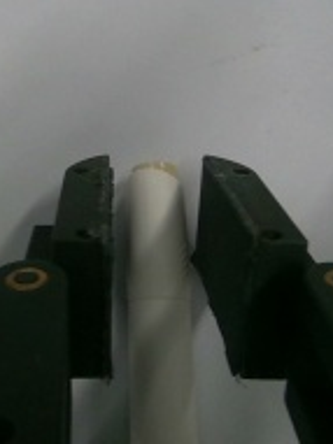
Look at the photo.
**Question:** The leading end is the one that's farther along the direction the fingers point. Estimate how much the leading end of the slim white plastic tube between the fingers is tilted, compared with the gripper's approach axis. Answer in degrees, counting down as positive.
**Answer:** -50

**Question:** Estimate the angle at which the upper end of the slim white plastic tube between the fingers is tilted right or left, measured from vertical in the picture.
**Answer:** 1 degree left.

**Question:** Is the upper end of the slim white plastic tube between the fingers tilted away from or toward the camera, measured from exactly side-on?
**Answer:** Away.

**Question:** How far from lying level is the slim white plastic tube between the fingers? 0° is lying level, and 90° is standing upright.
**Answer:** 3 degrees.

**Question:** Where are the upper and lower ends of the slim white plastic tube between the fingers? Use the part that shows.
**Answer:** [158, 163] and [162, 443]

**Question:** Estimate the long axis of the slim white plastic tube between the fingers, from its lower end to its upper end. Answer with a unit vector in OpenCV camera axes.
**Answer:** [-0.02, -0.96, 0.28]

